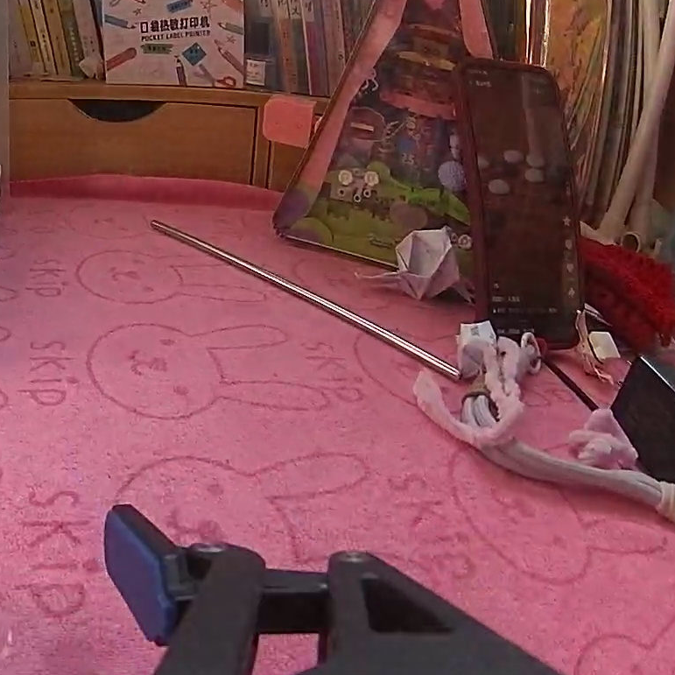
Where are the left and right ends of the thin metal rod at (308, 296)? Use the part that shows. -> (150, 223) and (460, 377)
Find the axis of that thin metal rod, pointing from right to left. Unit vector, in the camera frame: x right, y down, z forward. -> x=-0.79, y=-0.41, z=0.46
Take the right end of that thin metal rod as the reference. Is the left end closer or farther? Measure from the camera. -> Farther.
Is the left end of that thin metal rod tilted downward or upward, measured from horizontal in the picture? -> Up.
